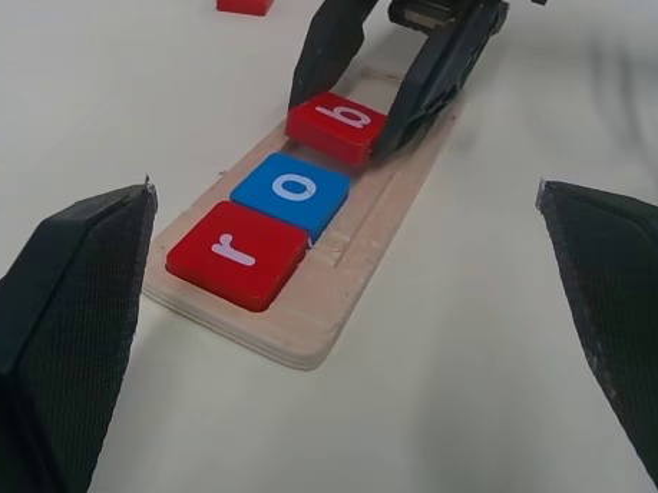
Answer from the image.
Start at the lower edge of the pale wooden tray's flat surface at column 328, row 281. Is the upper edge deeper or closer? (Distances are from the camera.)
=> Deeper.
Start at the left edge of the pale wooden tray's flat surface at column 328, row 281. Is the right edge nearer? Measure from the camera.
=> No.
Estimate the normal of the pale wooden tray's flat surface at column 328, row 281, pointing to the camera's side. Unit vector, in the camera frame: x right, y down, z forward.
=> x=0.24, y=-0.67, z=-0.70
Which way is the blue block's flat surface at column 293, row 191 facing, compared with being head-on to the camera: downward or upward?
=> Up.
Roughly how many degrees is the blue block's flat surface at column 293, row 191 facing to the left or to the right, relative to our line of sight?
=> Right by 8°.
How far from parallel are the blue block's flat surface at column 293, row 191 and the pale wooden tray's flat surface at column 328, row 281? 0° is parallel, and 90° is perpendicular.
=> 8°.
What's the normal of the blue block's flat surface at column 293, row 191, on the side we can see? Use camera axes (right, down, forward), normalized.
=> x=0.12, y=-0.72, z=-0.68
